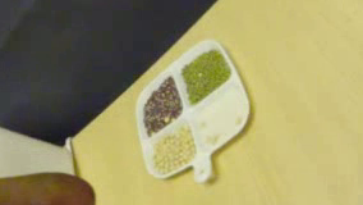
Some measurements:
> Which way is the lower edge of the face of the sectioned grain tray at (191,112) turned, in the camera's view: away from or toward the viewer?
Toward the viewer
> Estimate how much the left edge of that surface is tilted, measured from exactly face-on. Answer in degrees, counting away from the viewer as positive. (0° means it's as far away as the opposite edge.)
44
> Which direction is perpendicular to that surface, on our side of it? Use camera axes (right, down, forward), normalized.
x=-0.67, y=-0.35, z=-0.65
